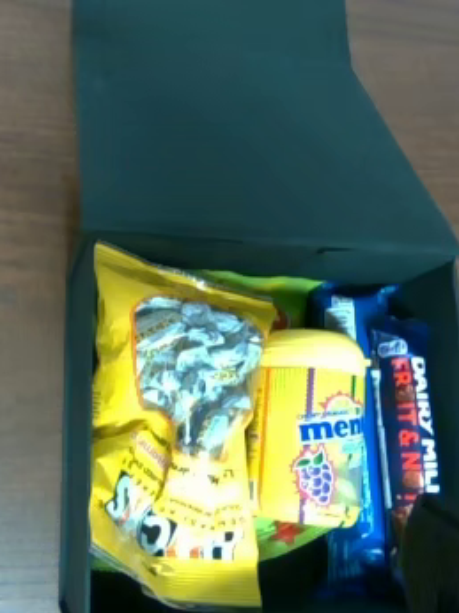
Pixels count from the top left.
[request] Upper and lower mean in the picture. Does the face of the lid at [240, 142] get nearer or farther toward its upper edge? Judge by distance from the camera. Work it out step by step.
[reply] Normal (right, down, forward): x=0.30, y=-0.64, z=-0.71
Result: Farther
